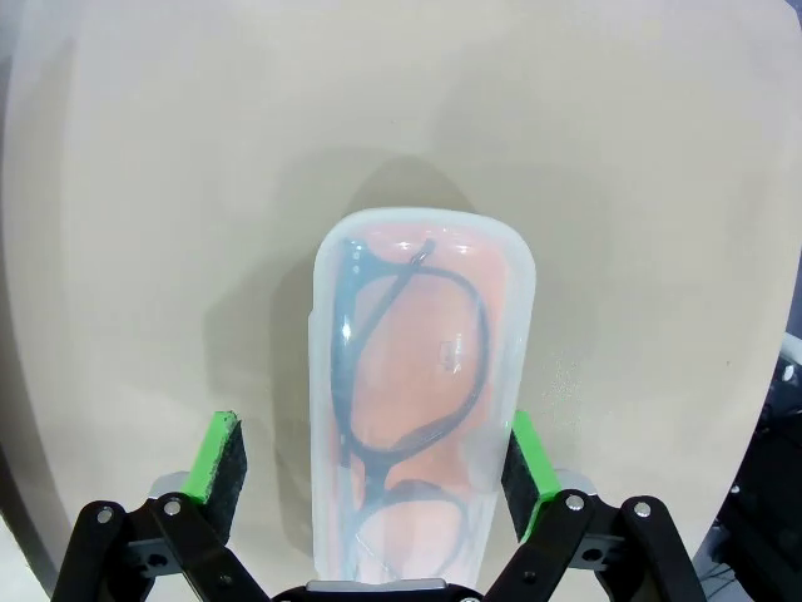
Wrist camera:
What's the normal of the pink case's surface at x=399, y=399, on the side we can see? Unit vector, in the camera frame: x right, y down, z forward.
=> [-0.01, 0.19, -0.98]
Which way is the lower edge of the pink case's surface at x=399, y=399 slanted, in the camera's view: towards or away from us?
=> away
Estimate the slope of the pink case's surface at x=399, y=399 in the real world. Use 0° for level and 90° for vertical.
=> 7 degrees
